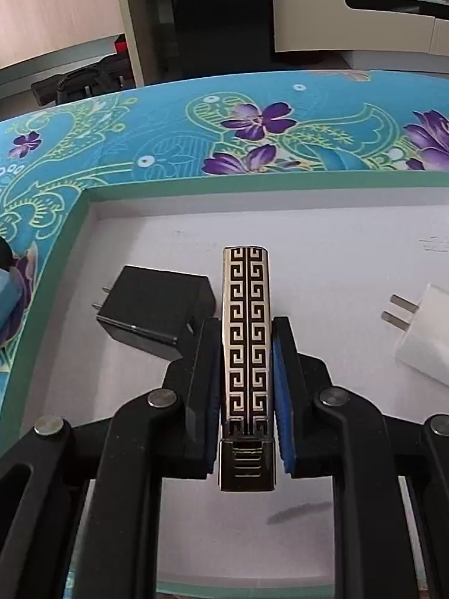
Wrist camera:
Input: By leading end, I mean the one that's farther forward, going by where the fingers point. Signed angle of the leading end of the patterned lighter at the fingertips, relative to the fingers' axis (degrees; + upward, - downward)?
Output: 48
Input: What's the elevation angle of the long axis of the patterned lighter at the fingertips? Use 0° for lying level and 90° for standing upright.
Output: 12°.
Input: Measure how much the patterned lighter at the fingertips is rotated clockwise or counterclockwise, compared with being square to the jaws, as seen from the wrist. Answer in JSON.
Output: {"direction": "CCW", "degrees": 2}
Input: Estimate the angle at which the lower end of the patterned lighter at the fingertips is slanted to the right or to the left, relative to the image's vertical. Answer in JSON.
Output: {"direction": "right", "degrees": 2}
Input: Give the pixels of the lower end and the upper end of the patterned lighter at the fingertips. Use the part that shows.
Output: (251, 491) and (243, 246)
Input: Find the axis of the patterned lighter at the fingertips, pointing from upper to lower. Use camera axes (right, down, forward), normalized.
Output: [0.01, 0.95, -0.30]
